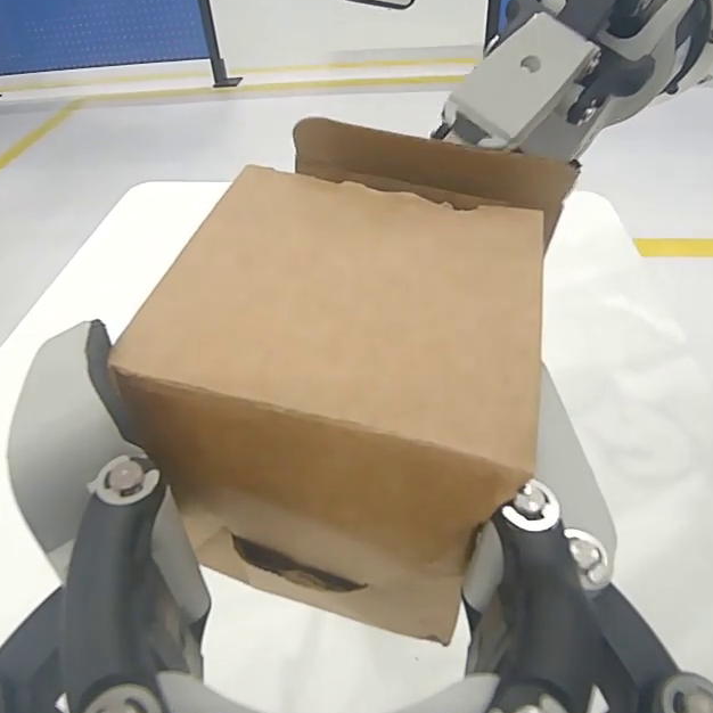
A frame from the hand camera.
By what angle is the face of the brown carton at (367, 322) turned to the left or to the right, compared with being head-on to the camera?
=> To the right by 6 deg.
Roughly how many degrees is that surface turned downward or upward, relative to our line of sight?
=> Upward by 44 deg.
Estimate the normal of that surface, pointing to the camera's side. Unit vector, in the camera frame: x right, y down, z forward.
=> x=0.06, y=-0.64, z=-0.76
